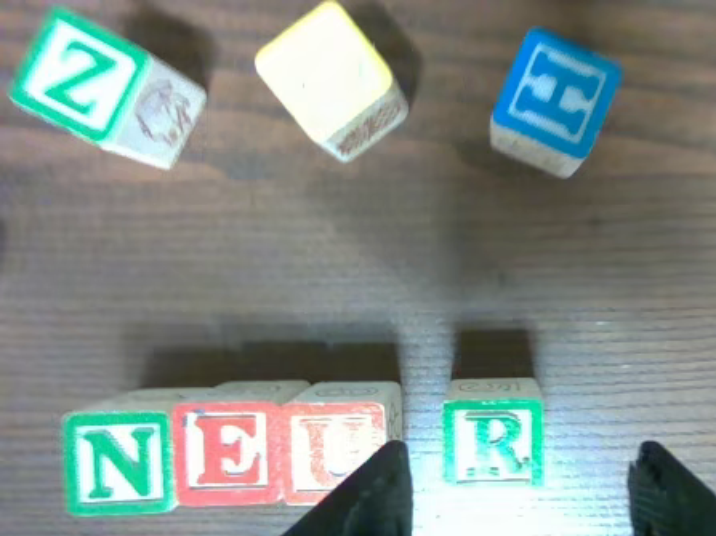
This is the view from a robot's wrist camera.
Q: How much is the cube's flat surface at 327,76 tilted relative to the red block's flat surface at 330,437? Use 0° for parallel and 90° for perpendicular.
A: 3 degrees
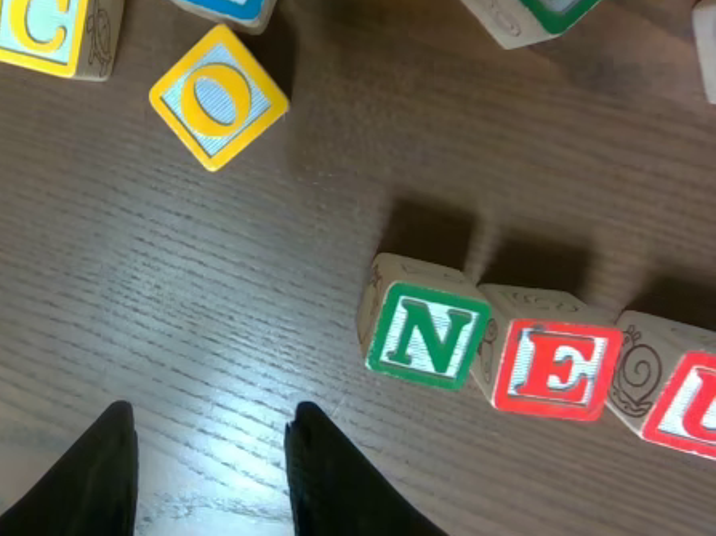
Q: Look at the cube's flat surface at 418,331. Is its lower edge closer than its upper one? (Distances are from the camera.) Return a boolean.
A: false
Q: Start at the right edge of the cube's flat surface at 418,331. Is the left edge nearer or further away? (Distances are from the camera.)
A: nearer
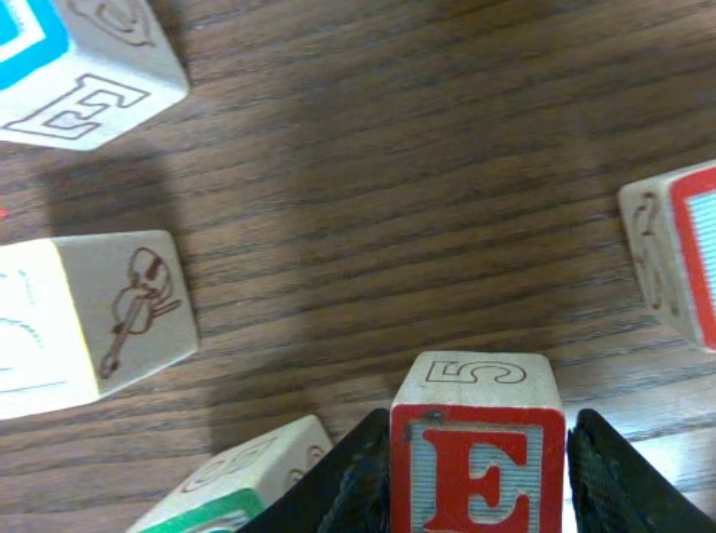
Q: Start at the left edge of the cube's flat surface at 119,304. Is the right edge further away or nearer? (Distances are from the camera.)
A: further away
